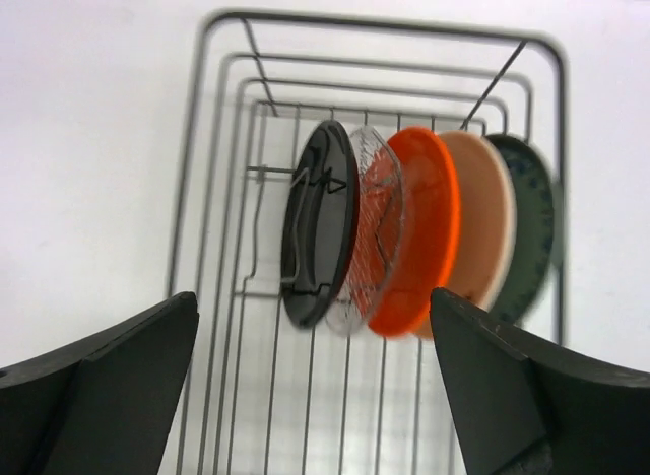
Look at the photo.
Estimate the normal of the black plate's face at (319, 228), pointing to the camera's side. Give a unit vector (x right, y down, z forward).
x=-0.91, y=-0.12, z=-0.39
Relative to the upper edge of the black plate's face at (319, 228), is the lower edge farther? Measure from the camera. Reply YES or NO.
NO
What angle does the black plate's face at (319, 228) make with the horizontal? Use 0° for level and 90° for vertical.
66 deg
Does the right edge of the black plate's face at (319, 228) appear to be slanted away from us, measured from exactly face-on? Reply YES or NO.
NO
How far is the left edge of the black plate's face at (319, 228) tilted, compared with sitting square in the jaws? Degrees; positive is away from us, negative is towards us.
65
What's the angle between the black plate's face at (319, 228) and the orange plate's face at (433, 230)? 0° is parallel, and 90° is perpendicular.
1 deg
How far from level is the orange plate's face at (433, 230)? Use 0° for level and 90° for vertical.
67 deg
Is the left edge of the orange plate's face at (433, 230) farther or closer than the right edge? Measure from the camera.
farther
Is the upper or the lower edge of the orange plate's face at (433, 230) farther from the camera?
upper
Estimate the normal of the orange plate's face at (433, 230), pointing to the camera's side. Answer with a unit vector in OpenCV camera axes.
x=-0.92, y=-0.13, z=-0.38
